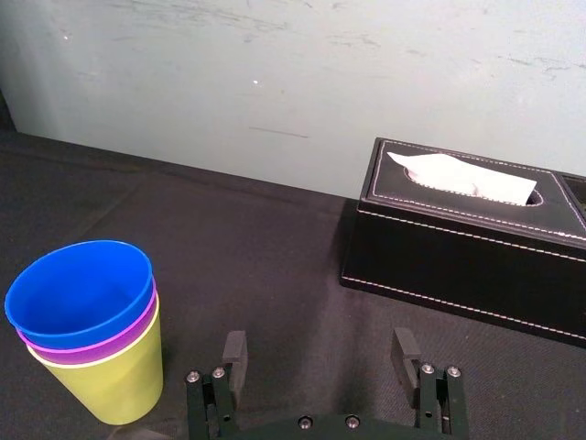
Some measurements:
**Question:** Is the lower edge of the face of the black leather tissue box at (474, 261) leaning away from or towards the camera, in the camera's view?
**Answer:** away

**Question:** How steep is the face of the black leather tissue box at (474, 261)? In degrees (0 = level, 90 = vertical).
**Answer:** 89 degrees

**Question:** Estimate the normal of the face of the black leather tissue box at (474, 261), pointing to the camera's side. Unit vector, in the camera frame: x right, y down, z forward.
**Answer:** (-0.28, 0.57, -0.77)

